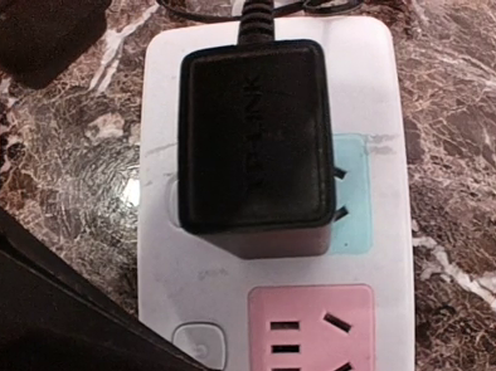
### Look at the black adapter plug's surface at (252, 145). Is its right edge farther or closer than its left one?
closer

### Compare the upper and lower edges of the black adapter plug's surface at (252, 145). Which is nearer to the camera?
lower

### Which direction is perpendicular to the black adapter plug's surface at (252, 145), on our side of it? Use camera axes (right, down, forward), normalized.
[-0.14, -0.26, -0.96]

